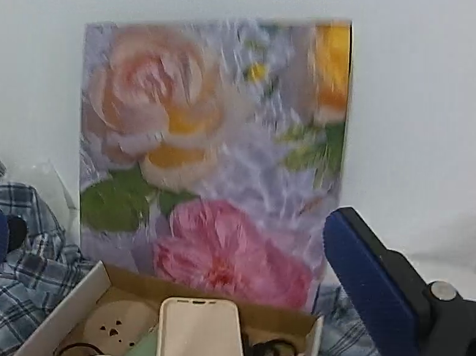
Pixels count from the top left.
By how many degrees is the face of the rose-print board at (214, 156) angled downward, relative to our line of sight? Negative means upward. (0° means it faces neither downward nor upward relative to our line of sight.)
10
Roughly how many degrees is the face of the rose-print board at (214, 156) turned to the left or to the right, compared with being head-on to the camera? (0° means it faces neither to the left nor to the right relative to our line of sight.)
to the left by 21 degrees
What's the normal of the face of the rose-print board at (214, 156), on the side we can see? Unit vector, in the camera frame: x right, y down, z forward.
(-0.30, 0.21, -0.93)
